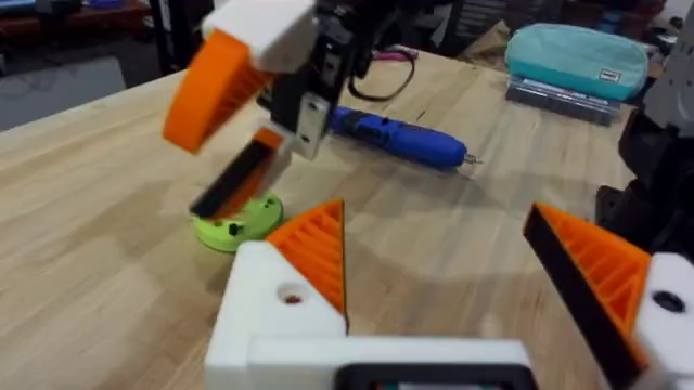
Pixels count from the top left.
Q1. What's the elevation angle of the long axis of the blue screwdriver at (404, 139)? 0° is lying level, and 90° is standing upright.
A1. 1°

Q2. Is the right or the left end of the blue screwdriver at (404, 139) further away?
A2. left

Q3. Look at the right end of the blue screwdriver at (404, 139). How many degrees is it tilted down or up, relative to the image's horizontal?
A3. down by 18°

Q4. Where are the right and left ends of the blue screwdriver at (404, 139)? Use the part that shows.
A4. (478, 163) and (332, 116)

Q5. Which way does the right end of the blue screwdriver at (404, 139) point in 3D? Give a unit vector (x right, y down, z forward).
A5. [0.88, 0.34, -0.32]

